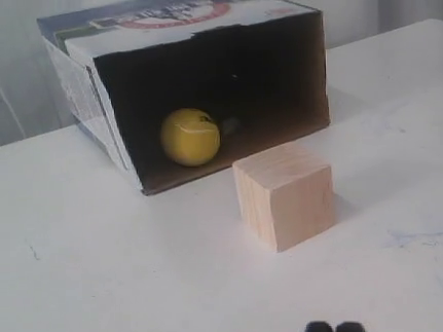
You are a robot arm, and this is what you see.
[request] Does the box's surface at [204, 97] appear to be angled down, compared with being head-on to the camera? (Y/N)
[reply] Y
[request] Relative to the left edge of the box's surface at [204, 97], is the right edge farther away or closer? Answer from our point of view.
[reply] farther away
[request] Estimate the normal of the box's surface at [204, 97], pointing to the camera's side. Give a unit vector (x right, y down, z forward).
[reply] [0.48, 0.32, -0.82]
